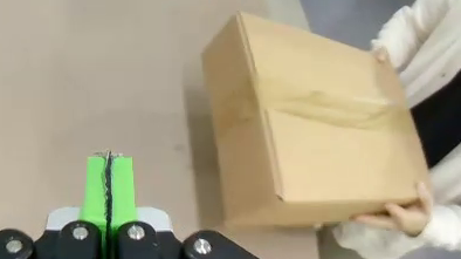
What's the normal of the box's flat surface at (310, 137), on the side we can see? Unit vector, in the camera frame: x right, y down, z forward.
[0.55, -0.41, -0.73]
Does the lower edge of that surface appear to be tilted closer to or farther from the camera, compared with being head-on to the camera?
Closer
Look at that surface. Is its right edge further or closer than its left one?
Further
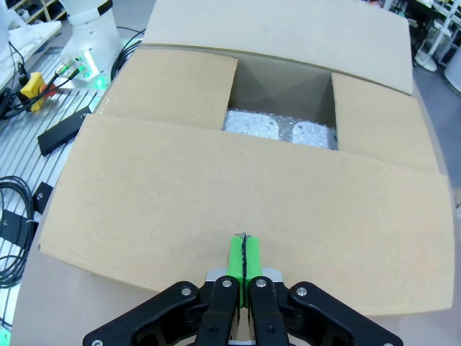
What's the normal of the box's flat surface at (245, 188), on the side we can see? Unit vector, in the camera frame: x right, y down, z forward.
[0.03, -0.54, -0.84]
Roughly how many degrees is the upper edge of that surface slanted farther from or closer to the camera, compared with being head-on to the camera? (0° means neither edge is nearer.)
Farther by 30°
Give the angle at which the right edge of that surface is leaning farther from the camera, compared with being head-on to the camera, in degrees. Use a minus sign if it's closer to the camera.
5
